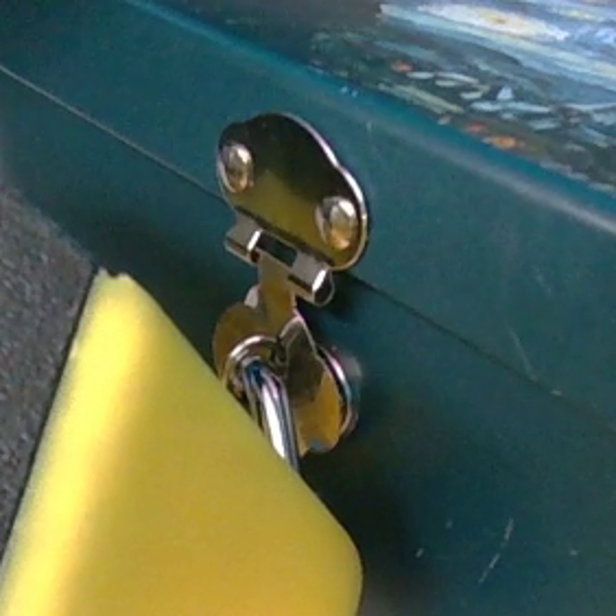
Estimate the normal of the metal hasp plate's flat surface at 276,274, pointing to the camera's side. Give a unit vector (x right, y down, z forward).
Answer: (-0.69, 0.28, -0.66)
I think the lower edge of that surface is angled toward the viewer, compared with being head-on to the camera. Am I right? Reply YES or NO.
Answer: NO
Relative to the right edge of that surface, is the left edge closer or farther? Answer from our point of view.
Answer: farther
